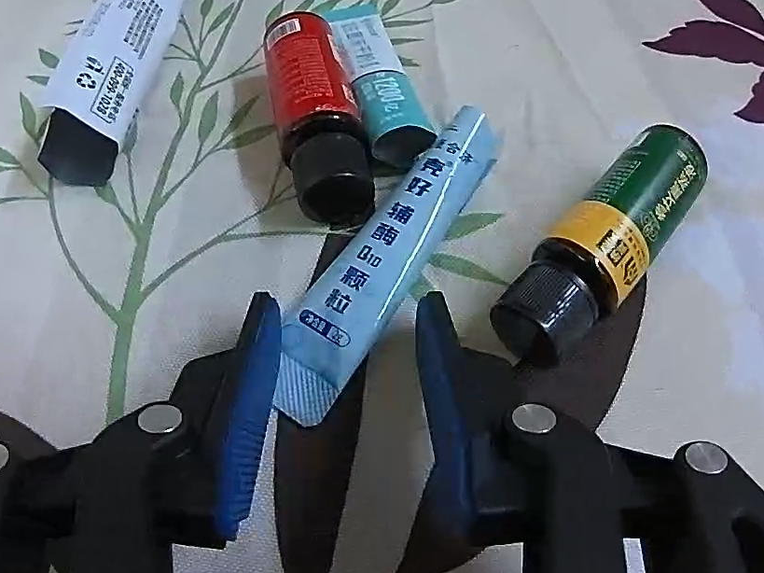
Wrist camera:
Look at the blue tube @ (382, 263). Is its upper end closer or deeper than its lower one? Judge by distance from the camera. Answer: deeper
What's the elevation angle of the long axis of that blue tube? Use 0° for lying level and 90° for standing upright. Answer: 5°
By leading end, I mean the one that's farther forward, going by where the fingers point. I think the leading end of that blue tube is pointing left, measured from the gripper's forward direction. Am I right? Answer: nope
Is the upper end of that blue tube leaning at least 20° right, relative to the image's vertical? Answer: yep
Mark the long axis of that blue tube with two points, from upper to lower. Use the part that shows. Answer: (484, 114) and (275, 408)
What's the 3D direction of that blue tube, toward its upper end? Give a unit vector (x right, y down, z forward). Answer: (0.54, -0.77, 0.34)
